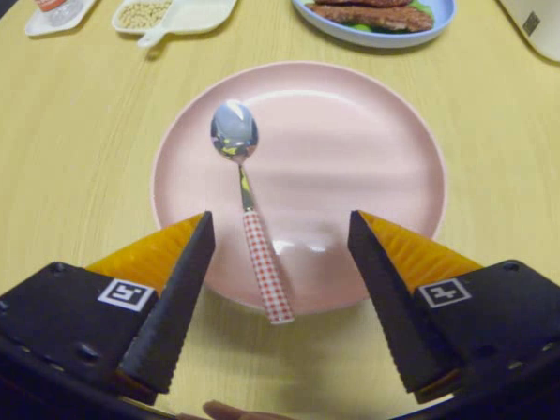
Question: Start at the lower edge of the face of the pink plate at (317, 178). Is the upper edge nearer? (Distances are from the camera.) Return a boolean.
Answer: false

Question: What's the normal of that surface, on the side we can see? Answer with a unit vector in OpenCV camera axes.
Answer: x=-0.04, y=-0.20, z=-0.98

